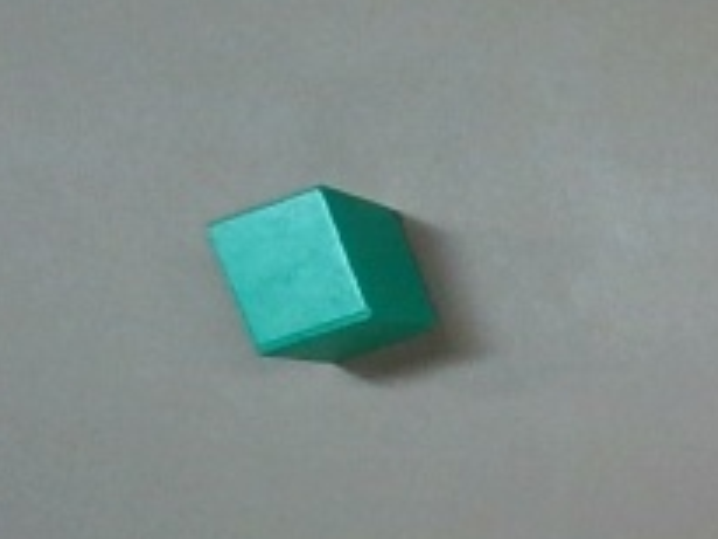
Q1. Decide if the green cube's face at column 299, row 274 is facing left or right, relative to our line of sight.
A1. Left

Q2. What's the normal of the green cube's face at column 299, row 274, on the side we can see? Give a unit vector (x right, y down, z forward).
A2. [-0.49, -0.09, -0.86]

